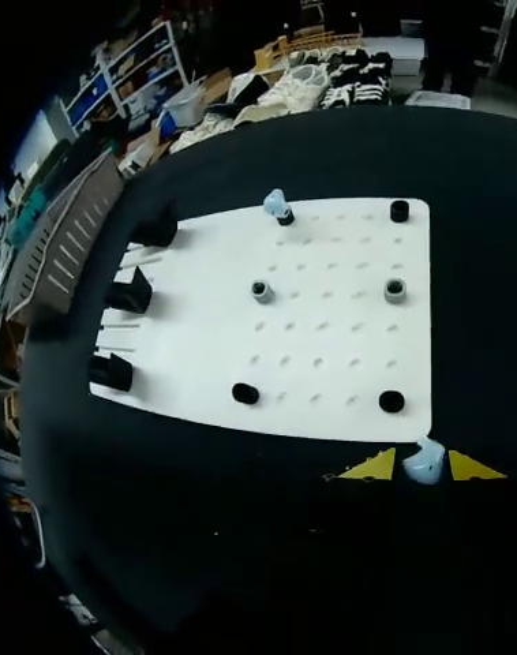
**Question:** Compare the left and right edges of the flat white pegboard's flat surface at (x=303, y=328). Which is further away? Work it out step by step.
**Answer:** Normal (right, down, forward): (-0.44, -0.34, -0.83)
Result: left

